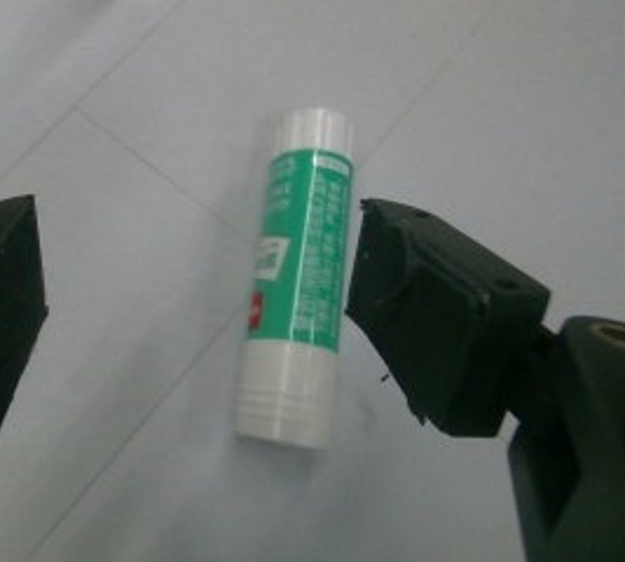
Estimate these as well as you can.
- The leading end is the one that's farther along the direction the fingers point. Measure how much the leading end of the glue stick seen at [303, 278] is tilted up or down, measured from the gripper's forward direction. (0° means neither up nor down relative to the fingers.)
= 58° up
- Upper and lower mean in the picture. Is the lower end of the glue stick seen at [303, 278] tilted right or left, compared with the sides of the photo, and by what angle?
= 8° left
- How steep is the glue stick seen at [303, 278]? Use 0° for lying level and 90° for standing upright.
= 1°
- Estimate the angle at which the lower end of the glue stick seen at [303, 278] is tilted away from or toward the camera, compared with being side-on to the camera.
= 19° toward
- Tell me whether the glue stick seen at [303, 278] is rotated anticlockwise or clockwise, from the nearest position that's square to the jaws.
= clockwise
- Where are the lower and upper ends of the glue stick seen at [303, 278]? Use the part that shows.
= [280, 443] and [325, 108]
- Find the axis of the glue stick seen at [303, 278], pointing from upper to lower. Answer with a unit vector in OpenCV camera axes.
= (-0.12, 0.95, -0.29)
